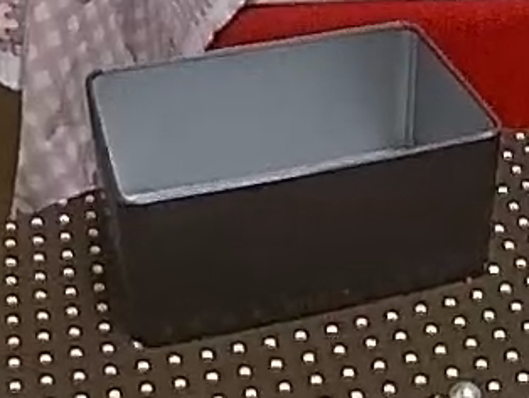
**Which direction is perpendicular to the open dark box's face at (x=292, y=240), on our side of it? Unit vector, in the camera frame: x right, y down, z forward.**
(0.26, 0.57, -0.78)

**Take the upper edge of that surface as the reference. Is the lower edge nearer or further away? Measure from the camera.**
further away

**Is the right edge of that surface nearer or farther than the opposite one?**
farther

